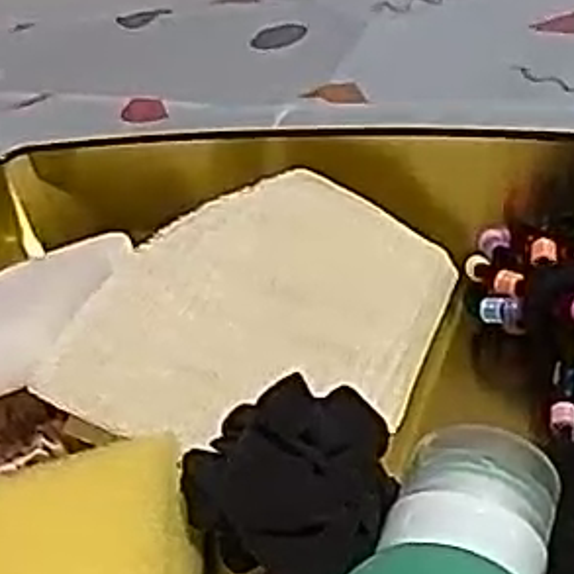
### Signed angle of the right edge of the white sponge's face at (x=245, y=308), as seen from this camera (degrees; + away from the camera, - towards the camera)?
7

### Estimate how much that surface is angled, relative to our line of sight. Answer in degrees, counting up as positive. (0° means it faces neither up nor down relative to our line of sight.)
38

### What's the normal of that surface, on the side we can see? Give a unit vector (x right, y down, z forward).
[0.13, -0.63, -0.77]

